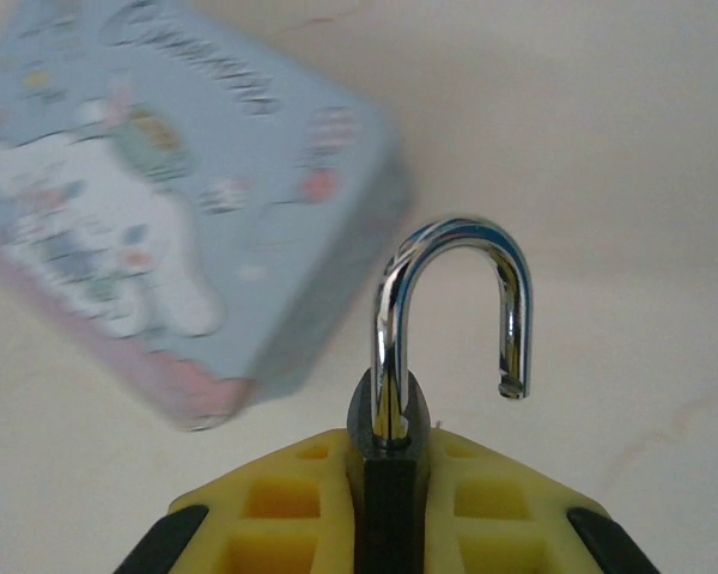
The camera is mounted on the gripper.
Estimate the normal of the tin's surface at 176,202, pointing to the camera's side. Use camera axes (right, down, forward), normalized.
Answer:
[-0.25, -0.08, -0.96]
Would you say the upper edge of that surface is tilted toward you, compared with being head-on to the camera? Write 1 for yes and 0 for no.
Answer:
0
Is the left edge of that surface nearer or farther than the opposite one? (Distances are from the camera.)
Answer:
Farther.
